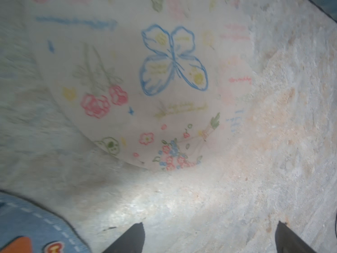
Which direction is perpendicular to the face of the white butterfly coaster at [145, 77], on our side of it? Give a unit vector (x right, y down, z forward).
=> x=0.20, y=0.08, z=-0.98
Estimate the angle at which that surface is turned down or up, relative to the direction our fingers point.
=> up by 17°
